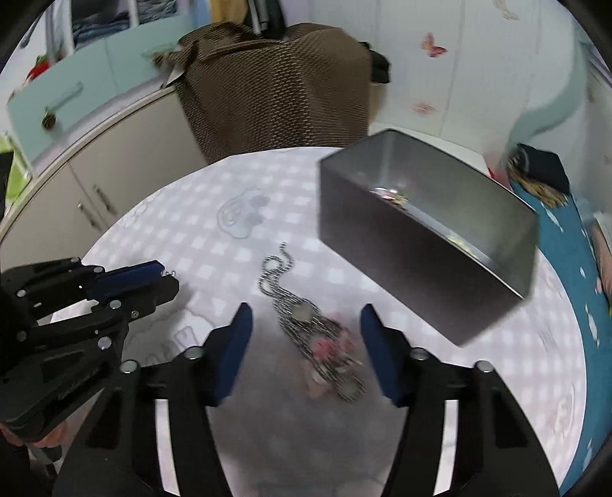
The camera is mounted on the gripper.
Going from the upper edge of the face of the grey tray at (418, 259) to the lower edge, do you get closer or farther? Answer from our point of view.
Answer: farther
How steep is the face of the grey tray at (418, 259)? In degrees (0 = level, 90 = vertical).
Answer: 90 degrees
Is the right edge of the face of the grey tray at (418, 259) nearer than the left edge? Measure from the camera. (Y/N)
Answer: Y
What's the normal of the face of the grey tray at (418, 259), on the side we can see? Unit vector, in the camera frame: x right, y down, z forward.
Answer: x=-0.73, y=0.55, z=-0.41
